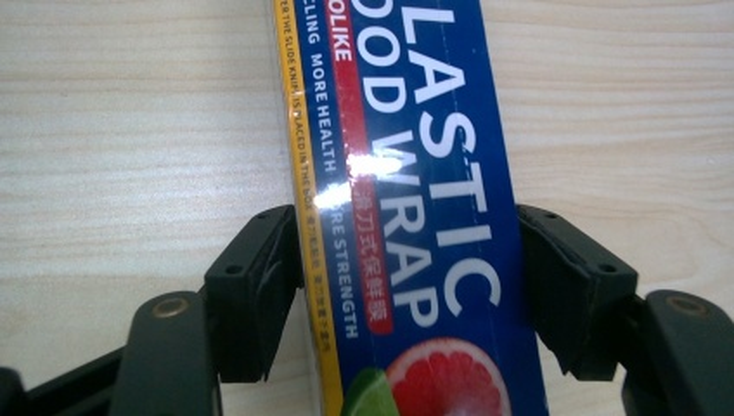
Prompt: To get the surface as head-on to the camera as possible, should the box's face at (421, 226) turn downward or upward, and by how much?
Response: turn it 7° downward

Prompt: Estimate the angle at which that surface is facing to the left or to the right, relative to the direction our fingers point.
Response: 15° to the right

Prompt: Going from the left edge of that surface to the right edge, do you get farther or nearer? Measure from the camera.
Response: farther

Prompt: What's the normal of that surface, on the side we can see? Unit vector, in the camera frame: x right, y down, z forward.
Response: (0.23, -0.16, -0.96)

